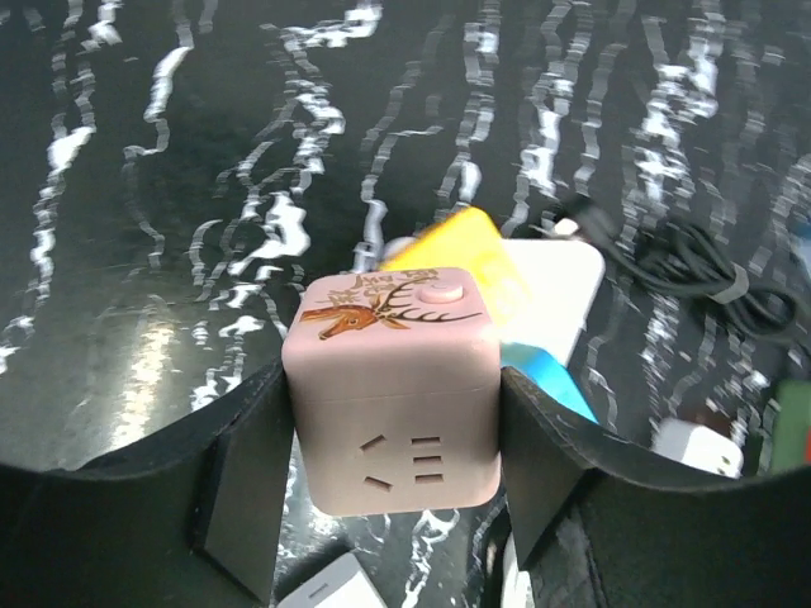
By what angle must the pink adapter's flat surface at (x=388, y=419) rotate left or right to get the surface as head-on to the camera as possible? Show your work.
Normal (right, down, forward): [0.04, 0.39, -0.92]
Result: Turn it left by 1°
